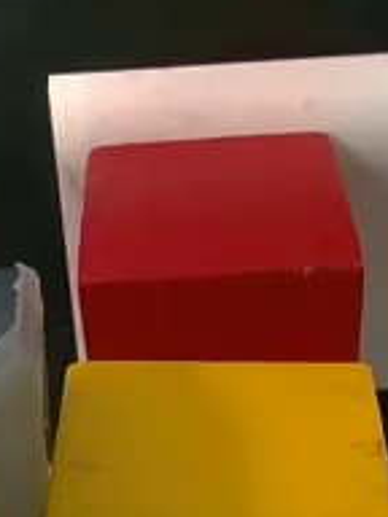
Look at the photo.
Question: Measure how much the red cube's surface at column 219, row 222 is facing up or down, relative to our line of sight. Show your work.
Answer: Normal (right, down, forward): (-0.05, -0.81, -0.59)
Result: up by 56 degrees

